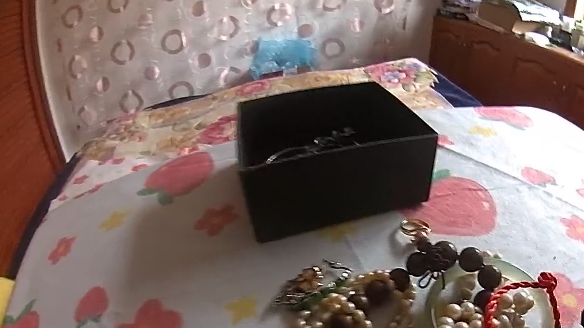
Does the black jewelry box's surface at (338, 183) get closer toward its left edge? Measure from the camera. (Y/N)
Y
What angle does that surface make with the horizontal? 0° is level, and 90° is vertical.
90 degrees
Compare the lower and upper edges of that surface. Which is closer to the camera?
upper
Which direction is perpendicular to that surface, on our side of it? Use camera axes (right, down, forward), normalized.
[0.17, 0.47, -0.86]
